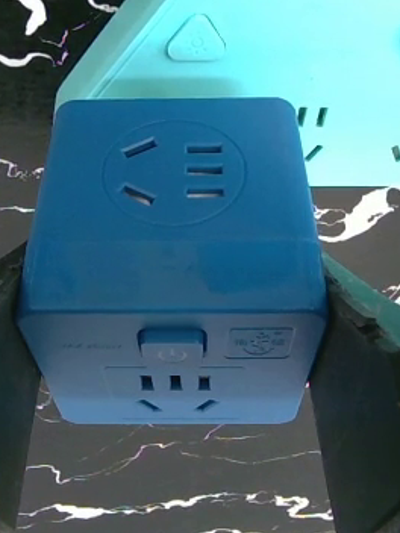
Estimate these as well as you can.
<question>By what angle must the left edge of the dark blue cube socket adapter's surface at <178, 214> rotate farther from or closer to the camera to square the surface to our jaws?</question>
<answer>turn it closer to the camera by 1°</answer>
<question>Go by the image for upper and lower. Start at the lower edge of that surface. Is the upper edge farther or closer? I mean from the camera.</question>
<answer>farther</answer>
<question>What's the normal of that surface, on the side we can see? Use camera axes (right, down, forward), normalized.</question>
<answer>(0.01, -0.48, -0.88)</answer>
